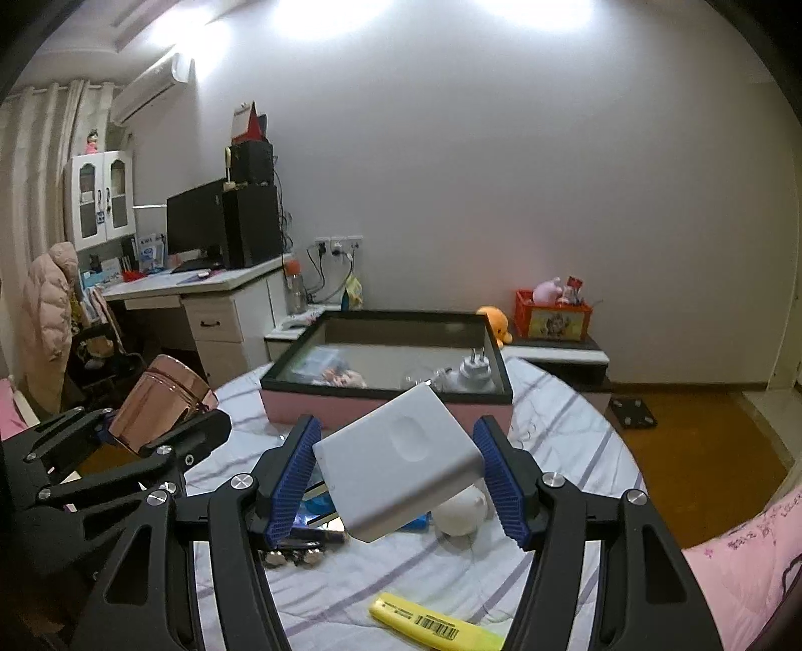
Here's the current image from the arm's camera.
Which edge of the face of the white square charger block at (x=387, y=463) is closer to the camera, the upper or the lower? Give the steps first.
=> Normal (right, down, forward): (-0.15, -0.72, -0.68)
Result: Lower.
